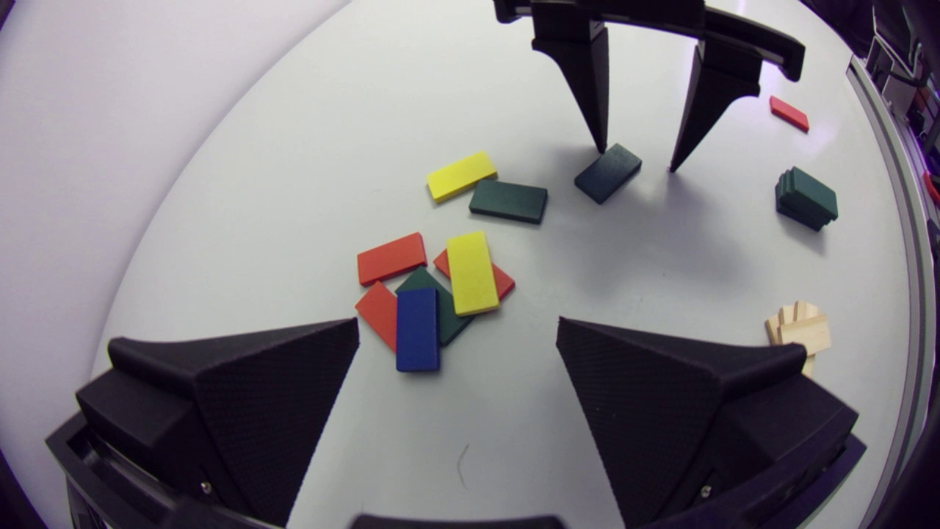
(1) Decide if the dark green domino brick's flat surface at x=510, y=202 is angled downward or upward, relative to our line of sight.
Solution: up
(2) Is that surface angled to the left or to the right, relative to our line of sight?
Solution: left
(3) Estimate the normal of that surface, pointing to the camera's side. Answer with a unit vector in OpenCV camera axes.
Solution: [-0.22, -0.40, -0.89]
